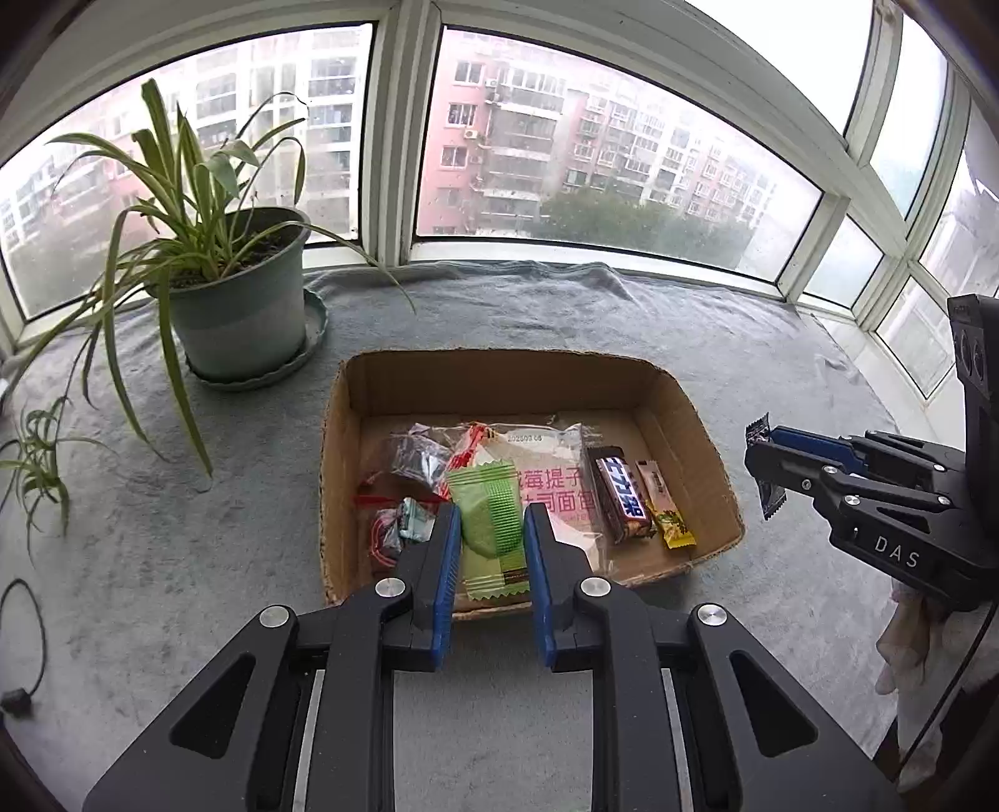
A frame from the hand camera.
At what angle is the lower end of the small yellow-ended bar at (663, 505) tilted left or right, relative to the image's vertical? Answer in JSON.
{"direction": "right", "degrees": 24}
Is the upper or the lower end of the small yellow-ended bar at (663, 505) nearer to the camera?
the lower end
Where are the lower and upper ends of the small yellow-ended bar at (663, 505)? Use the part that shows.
(682, 552) and (642, 459)
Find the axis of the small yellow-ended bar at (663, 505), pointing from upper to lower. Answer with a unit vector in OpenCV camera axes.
[0.17, 0.71, -0.68]
